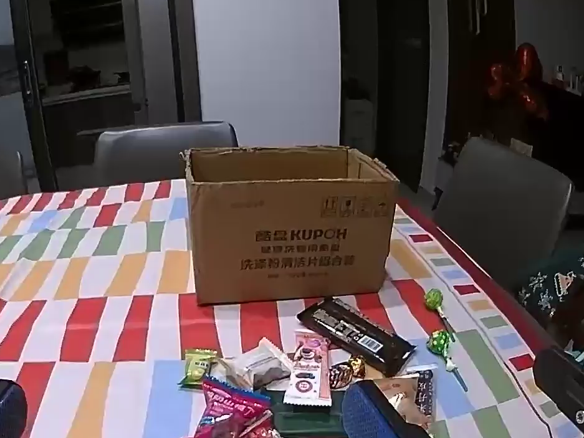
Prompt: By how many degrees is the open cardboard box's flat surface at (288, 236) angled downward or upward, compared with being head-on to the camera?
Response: 29° downward

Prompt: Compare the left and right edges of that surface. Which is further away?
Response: the right edge

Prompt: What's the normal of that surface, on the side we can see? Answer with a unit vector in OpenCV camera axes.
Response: (0.22, 0.43, -0.88)

